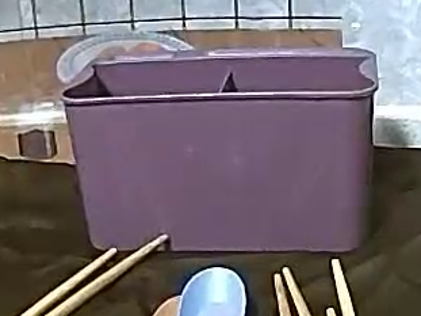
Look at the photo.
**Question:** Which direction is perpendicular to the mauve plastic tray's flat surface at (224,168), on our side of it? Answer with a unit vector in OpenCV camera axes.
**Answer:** x=-0.17, y=0.40, z=-0.90

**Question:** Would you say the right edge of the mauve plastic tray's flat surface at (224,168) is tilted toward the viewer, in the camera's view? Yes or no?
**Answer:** Yes.

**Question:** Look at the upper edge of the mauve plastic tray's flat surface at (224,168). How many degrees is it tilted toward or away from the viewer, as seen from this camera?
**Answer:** Toward by 25 deg.

